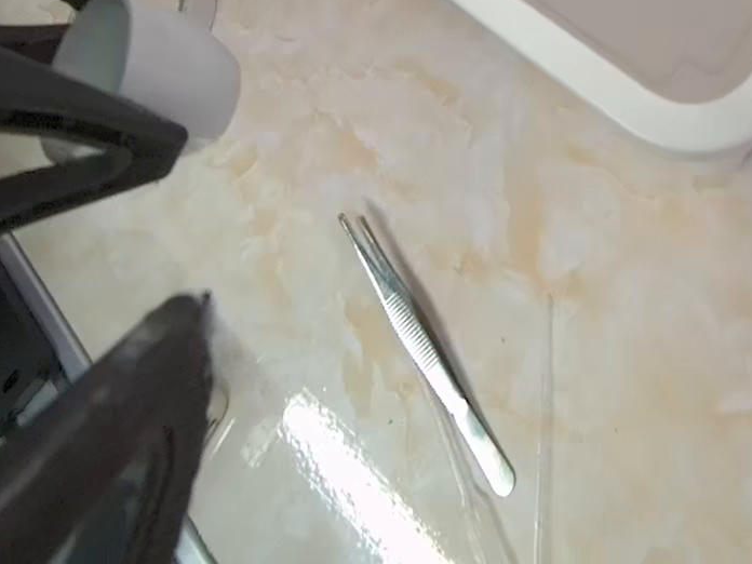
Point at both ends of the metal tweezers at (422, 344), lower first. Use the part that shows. (509, 494) and (344, 210)
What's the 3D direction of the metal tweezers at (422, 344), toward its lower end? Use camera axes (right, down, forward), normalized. (0.52, 0.77, -0.37)
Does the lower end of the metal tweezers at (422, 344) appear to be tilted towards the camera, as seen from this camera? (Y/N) Y
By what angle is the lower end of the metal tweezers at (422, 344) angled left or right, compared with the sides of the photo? 30 deg right
